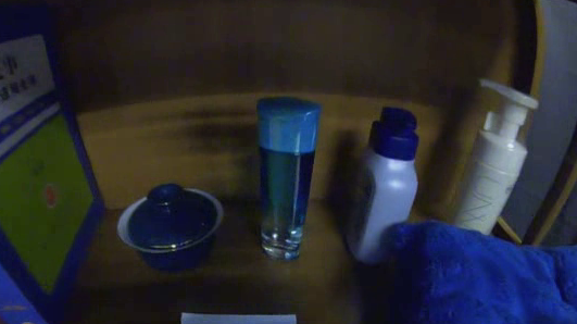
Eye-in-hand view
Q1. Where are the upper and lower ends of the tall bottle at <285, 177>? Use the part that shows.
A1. <290, 97> and <279, 259>

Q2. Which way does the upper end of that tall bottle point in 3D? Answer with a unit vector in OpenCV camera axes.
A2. x=0.06, y=-0.87, z=-0.50

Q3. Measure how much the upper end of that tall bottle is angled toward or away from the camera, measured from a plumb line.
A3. 3 degrees toward the camera

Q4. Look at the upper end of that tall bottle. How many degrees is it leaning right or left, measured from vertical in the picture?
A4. 4 degrees right

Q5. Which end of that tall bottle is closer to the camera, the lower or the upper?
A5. the upper end

